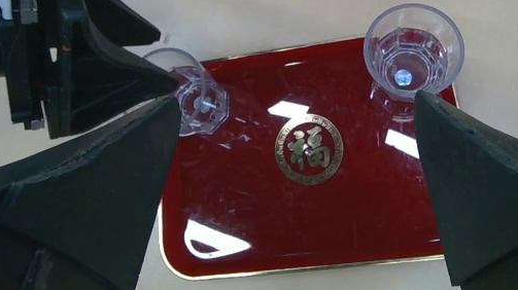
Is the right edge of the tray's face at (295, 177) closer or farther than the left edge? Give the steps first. Normal (right, down, forward): x=-0.28, y=-0.06, z=-0.96
Result: Closer.
